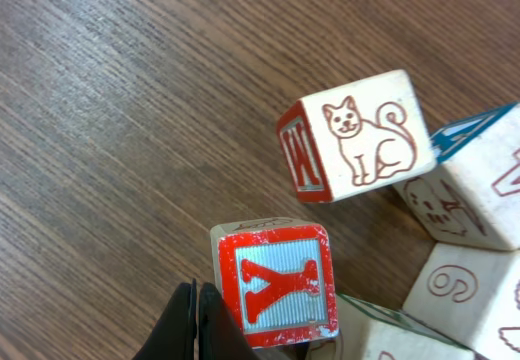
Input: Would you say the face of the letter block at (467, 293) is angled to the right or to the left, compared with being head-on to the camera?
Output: to the left
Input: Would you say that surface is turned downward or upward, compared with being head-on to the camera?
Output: upward
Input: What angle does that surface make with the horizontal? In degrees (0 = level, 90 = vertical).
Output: 89°
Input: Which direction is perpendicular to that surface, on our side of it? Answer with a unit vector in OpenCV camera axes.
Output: x=-0.85, y=-0.50, z=-0.16
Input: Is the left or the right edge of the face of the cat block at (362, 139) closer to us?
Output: the left edge
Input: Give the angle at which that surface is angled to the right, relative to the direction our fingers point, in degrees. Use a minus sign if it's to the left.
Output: 1
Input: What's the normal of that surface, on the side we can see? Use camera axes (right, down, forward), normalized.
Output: x=0.20, y=-0.05, z=-0.98
